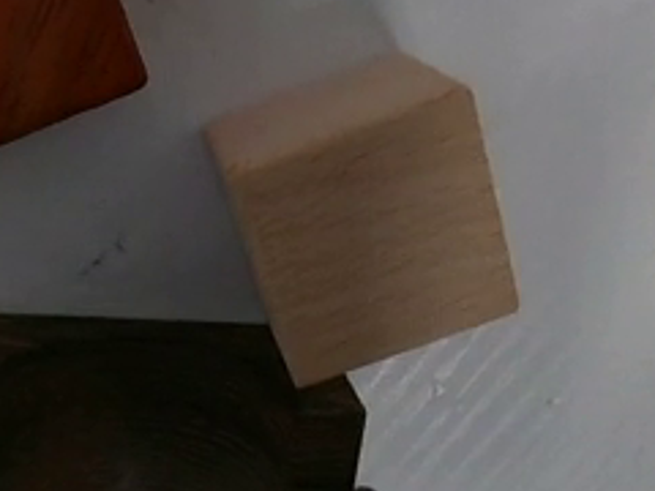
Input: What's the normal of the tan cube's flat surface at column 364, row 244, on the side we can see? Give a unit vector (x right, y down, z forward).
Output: [0.20, 0.30, -0.93]
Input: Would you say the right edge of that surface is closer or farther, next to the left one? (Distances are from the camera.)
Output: Farther.
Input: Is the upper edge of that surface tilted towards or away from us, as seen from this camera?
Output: Towards us.
